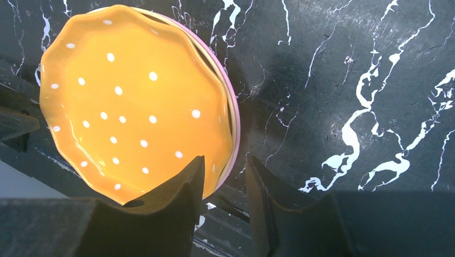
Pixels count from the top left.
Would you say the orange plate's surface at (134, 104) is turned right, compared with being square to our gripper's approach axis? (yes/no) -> no
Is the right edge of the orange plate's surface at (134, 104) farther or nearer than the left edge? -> nearer
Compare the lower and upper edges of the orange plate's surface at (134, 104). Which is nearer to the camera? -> upper
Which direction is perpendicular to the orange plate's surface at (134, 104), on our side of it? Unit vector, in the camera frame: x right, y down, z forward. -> x=-0.23, y=0.35, z=-0.91
